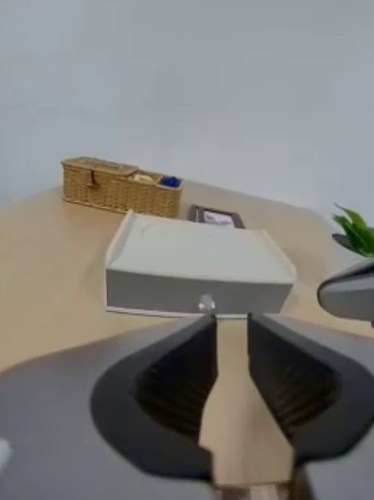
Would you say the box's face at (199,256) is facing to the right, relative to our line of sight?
Yes.
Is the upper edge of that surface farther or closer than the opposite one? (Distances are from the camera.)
Farther.
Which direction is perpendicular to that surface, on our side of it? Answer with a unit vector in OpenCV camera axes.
(0.17, -0.83, -0.53)
